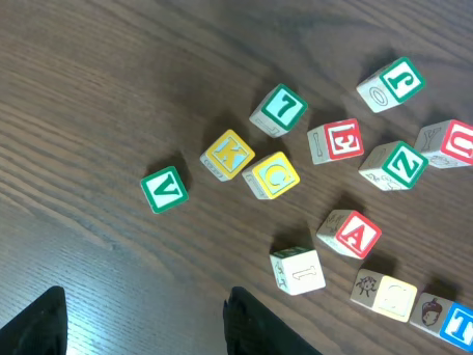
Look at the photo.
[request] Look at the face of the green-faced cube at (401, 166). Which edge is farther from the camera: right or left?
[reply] right
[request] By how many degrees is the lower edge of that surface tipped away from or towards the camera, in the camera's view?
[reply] towards by 7°
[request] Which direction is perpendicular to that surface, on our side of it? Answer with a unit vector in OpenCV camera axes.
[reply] (0.25, -0.07, -0.96)
